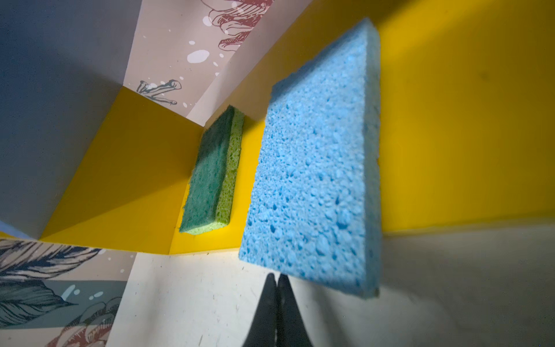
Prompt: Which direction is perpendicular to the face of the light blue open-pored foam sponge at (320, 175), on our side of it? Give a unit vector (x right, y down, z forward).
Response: (-0.73, -0.31, -0.60)

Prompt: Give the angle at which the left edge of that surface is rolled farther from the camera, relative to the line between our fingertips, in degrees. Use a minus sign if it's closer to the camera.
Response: 48

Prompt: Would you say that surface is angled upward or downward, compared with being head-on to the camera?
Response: upward

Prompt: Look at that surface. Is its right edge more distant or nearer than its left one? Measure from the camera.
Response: nearer

